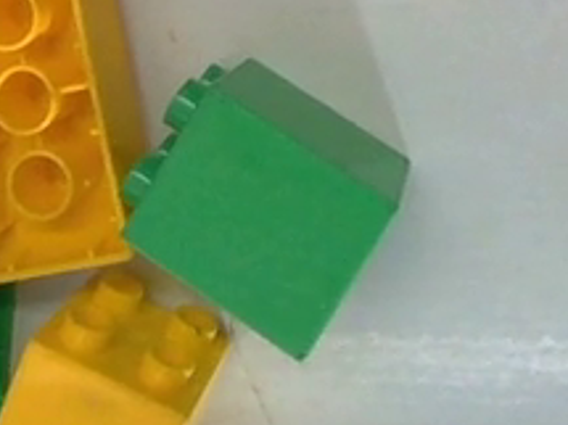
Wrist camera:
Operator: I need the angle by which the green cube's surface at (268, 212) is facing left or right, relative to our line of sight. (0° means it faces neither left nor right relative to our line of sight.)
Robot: Left by 12 deg
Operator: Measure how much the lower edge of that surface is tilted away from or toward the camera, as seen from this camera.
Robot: Away by 17 deg
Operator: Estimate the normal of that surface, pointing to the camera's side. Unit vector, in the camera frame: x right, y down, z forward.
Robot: x=-0.18, y=0.29, z=-0.94
